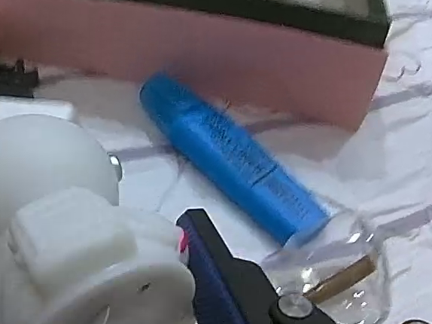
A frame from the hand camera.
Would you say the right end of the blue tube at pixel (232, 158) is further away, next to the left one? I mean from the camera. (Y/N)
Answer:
N
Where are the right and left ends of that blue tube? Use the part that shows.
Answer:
(314, 237) and (146, 81)
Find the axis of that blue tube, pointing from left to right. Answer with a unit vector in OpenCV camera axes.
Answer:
x=0.68, y=0.63, z=-0.38
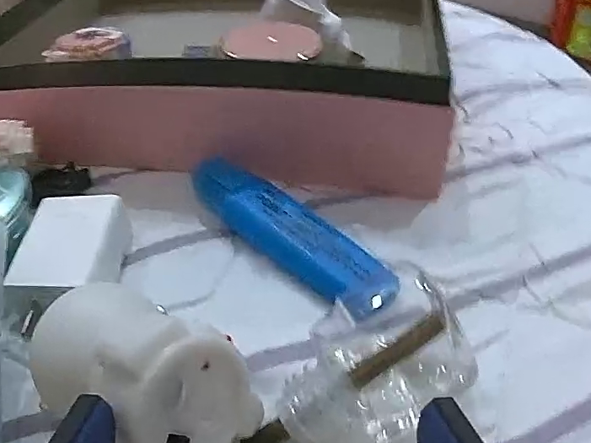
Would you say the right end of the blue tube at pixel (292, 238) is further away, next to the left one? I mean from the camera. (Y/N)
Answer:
N
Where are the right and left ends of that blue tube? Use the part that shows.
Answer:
(389, 309) and (195, 168)
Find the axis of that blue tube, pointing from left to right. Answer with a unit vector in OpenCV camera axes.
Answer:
x=0.70, y=0.49, z=-0.52
